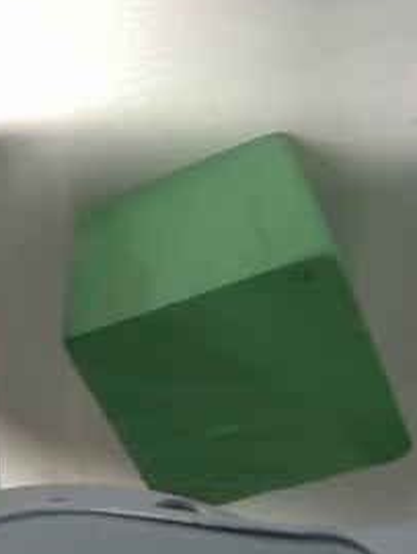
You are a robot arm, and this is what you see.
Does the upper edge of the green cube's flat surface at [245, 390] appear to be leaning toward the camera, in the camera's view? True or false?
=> True.
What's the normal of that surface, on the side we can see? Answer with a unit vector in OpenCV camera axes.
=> (0.11, 0.49, -0.86)
